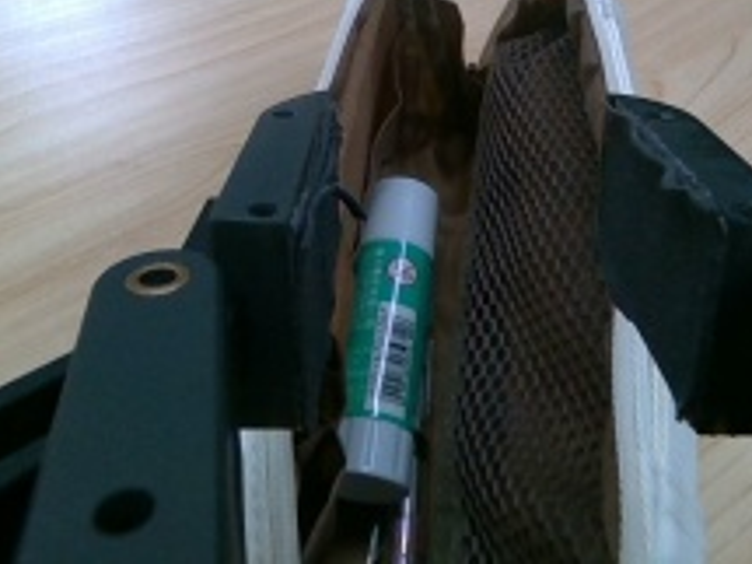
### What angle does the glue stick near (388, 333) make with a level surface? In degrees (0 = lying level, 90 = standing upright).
1°

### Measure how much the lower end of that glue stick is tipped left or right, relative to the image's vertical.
left by 5°

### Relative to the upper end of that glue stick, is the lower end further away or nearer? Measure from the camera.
nearer

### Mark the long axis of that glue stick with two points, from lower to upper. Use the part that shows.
(373, 503) and (403, 179)

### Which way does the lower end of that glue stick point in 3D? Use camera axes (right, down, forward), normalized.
[-0.09, 0.86, -0.51]

